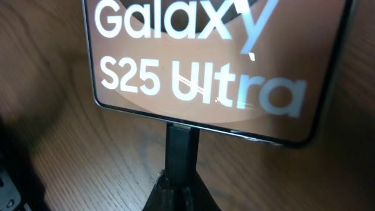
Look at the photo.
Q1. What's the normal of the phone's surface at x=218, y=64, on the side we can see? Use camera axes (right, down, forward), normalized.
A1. (-0.27, 0.24, -0.93)

